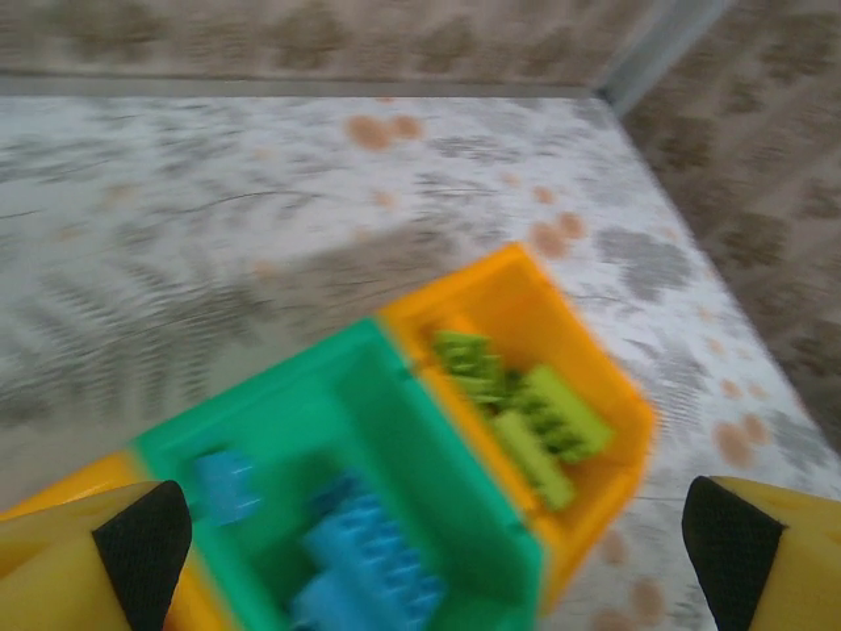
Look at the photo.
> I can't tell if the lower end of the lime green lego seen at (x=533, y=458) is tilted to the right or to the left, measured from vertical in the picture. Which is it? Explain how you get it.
Ends: lower (x=568, y=505); upper (x=500, y=414)
Result: right
